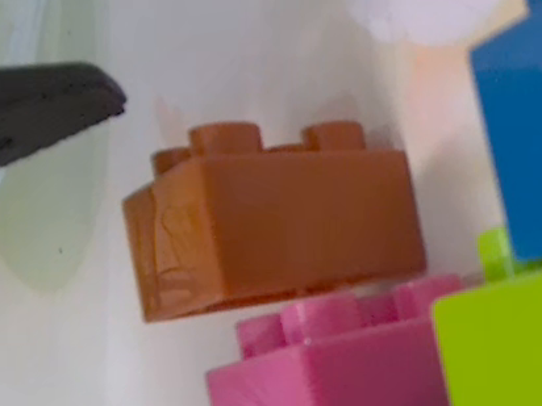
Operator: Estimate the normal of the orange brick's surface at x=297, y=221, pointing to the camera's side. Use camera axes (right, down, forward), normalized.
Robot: [0.43, -0.23, -0.87]
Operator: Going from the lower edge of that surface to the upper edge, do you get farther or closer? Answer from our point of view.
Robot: Farther.
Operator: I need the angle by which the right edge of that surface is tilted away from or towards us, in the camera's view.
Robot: Away from us by 28°.
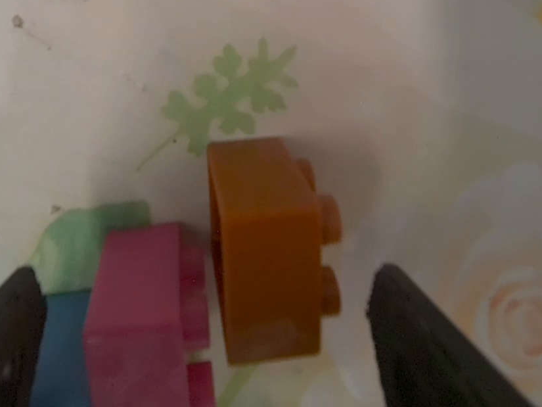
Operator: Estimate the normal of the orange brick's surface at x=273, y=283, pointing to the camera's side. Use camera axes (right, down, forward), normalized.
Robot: [0.16, 0.48, -0.86]
